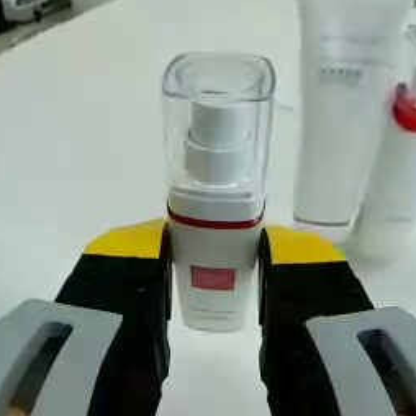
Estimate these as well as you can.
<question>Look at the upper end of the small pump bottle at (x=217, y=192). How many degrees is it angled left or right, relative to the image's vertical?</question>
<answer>2 deg right</answer>
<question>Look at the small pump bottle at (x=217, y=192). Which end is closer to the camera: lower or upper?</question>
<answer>the upper end</answer>
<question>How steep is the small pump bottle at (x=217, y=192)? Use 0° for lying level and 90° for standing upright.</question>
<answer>78 deg</answer>
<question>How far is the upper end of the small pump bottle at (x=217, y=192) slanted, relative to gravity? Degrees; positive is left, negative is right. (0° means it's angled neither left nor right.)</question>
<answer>-3</answer>
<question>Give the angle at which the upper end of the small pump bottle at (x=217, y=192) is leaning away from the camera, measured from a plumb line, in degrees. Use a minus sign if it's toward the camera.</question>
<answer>12</answer>
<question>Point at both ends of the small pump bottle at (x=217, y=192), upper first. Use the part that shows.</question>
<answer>(x=222, y=53) and (x=211, y=330)</answer>
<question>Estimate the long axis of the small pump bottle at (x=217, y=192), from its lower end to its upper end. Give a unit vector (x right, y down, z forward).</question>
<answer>(0.02, -0.80, -0.60)</answer>
